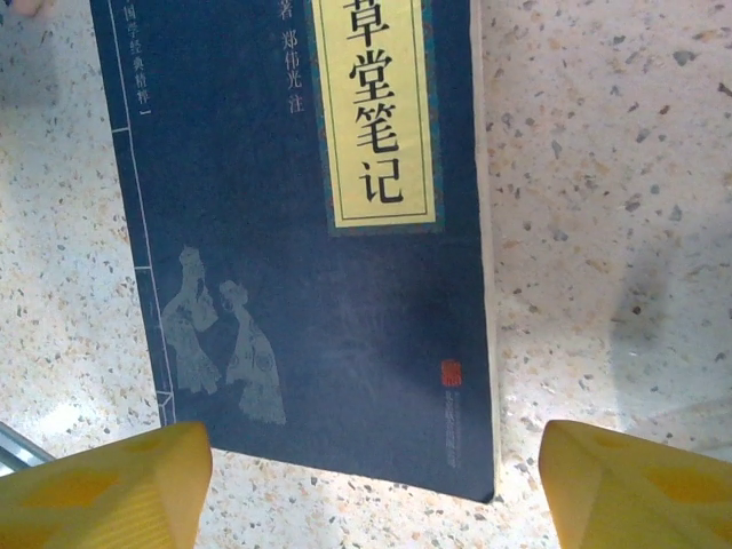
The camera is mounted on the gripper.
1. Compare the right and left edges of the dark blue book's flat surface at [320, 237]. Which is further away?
The left edge.
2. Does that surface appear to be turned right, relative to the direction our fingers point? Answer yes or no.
No.
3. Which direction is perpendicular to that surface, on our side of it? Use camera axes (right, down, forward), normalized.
(-0.43, 0.18, -0.88)
